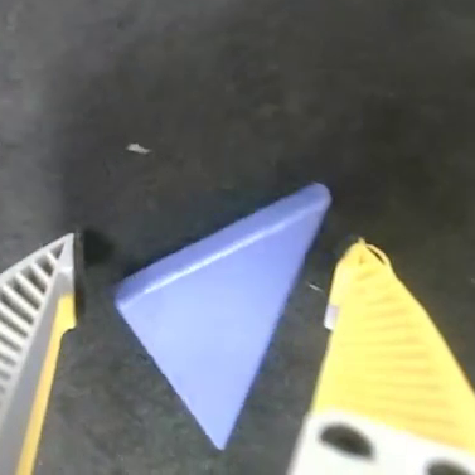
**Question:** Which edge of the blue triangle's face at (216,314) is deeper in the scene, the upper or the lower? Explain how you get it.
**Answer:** Normal (right, down, forward): [0.18, 0.46, -0.87]
Result: Lower.

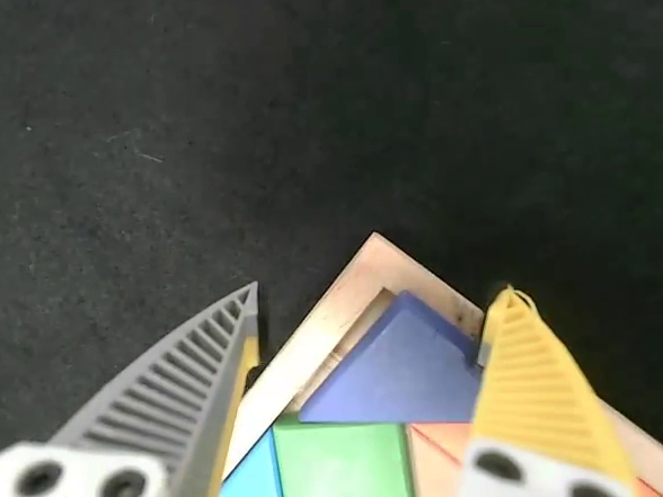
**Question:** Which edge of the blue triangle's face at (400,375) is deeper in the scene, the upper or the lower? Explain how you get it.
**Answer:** Normal (right, down, forward): [-0.06, 0.27, -0.96]
Result: Lower.

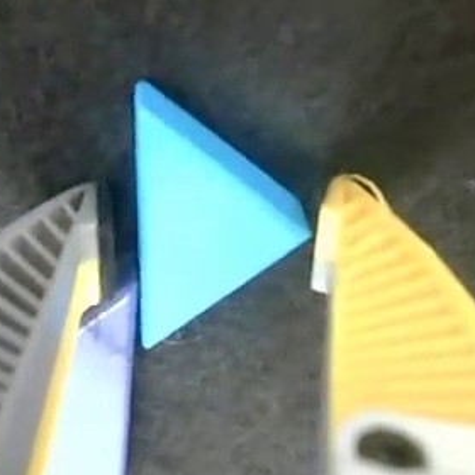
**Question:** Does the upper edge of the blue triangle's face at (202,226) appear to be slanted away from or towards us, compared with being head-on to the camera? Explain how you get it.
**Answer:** Normal (right, down, forward): [0.12, 0.63, -0.77]
Result: Towards.

